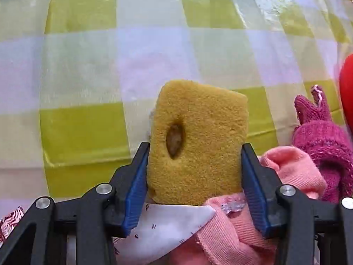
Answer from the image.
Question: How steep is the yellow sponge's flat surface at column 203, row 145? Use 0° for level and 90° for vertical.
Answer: 12°

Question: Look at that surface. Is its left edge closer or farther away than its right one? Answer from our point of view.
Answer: Closer

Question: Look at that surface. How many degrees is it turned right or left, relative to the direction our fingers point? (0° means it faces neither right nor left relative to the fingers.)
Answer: 10° right

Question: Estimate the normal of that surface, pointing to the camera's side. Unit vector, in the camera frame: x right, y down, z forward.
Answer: [0.08, -0.04, -1.00]

